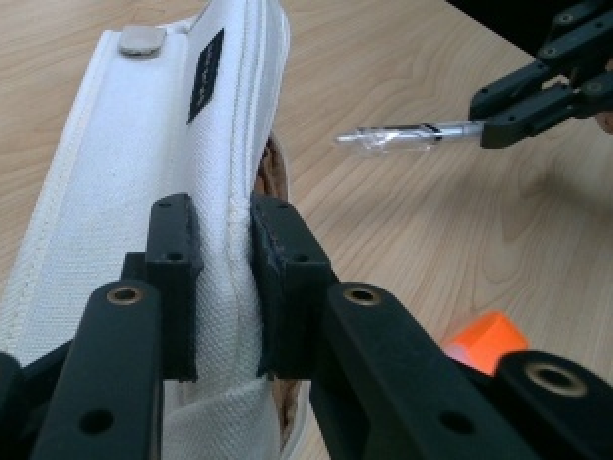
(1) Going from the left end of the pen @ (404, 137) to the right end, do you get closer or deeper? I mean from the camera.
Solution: deeper
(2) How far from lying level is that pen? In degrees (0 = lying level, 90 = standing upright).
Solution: 3°
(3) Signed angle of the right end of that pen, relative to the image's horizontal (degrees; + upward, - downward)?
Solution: 5
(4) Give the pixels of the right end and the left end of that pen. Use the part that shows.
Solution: (481, 130) and (336, 143)
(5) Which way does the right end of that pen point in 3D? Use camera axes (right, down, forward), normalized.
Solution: (0.83, -0.14, 0.54)
